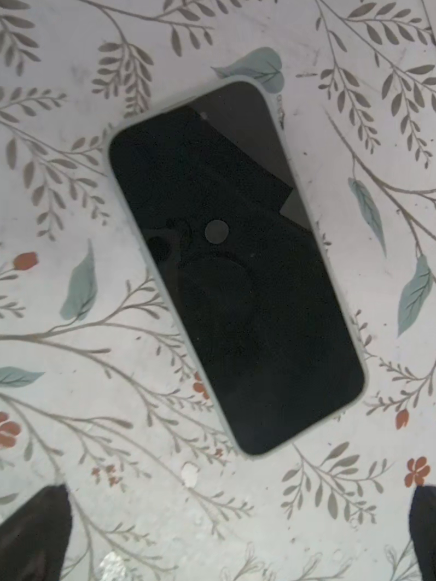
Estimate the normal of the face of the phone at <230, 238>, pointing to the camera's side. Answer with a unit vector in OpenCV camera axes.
[0.13, 0.05, -0.99]
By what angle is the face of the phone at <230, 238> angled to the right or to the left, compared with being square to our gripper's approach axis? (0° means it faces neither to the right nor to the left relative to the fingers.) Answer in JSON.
{"direction": "right", "degrees": 13}
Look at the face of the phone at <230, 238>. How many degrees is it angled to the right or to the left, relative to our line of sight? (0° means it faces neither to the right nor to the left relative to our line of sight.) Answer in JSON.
{"direction": "right", "degrees": 10}
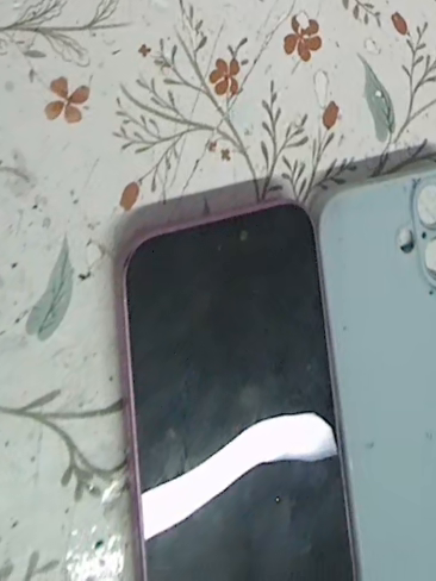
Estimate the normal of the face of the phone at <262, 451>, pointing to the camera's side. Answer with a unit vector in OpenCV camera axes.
[0.40, 0.22, -0.89]
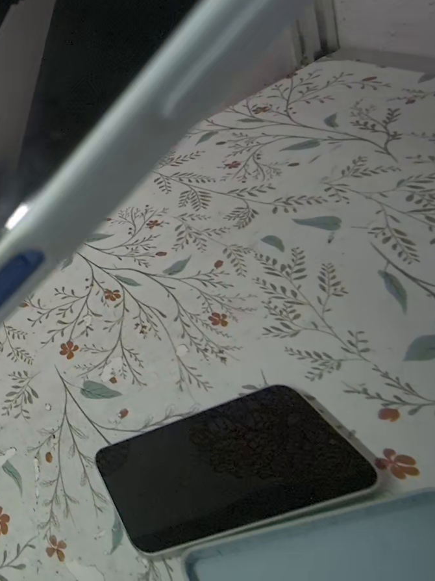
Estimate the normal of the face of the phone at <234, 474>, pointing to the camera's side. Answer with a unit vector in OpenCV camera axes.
[-0.15, -0.68, -0.72]
